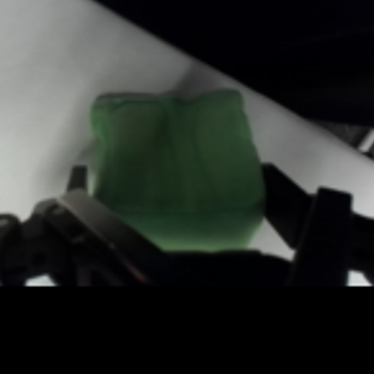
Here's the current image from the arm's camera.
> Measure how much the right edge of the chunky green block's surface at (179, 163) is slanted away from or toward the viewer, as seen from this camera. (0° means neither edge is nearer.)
8° away from the viewer
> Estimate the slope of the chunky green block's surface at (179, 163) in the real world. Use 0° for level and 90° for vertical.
36°
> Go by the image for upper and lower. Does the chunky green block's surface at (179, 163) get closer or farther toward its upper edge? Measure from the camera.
farther
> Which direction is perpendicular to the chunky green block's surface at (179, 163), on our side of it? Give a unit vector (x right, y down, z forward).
(0.16, -0.26, -0.95)
